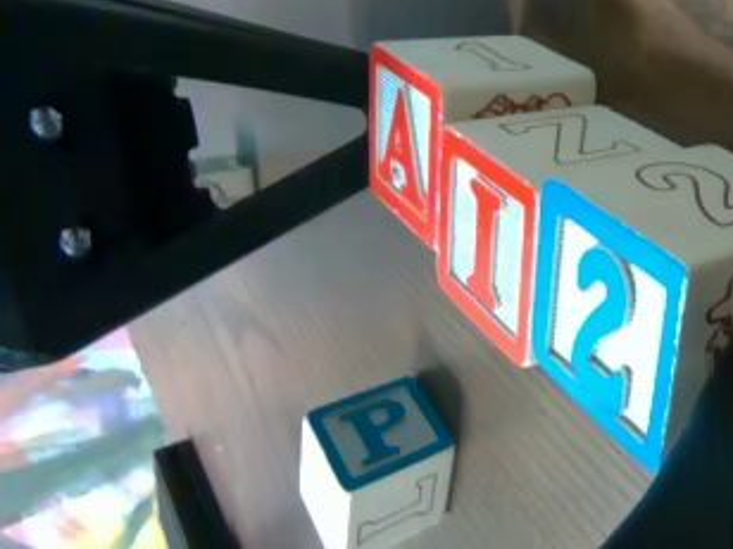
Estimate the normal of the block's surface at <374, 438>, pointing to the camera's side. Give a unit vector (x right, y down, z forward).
(0.06, -0.77, -0.64)

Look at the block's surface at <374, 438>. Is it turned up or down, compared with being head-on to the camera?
Up

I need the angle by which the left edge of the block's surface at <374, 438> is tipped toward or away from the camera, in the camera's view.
4 degrees toward

